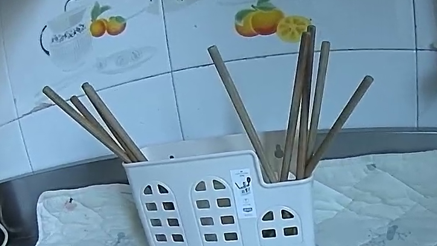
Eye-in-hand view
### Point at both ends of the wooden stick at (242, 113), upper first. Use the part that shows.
(211, 46) and (273, 182)

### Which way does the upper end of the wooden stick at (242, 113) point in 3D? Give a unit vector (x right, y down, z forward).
(-0.42, -0.85, -0.31)

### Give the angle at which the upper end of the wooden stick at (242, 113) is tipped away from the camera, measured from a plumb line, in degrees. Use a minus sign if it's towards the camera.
-9

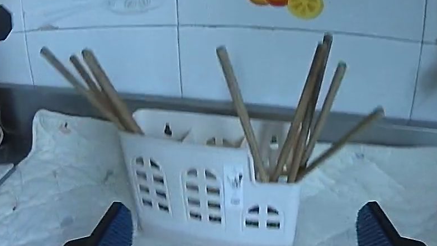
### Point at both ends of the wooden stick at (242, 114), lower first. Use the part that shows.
(266, 182) and (219, 46)

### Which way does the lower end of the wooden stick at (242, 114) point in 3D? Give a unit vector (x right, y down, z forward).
(0.31, 0.76, 0.57)

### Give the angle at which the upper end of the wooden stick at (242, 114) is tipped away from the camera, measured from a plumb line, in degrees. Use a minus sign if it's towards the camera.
-12

